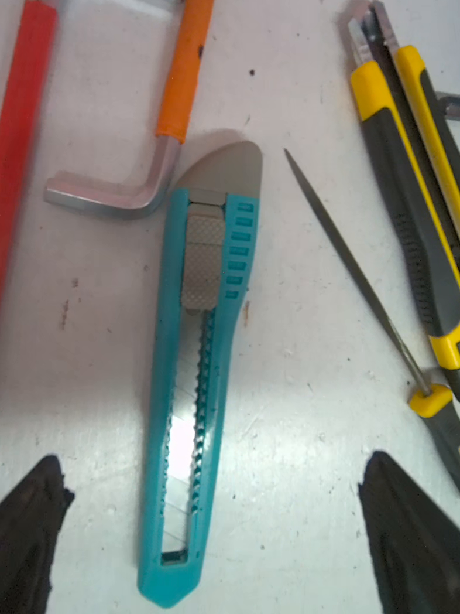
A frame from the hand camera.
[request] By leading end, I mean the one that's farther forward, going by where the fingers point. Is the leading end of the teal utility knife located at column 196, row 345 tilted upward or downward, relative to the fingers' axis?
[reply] Up.
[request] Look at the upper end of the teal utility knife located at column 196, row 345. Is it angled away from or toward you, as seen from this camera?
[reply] Toward.
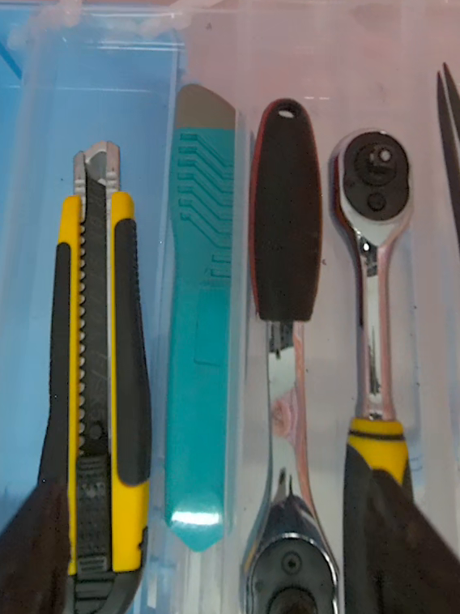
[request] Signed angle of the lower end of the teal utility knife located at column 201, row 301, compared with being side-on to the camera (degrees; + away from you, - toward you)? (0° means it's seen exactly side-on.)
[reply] -3
